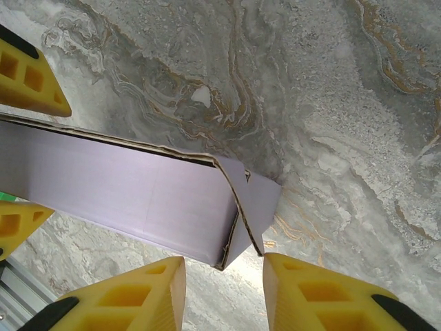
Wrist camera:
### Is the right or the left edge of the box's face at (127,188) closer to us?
the right edge

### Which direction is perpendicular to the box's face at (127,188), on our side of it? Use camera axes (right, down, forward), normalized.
(-0.28, -0.03, -0.96)

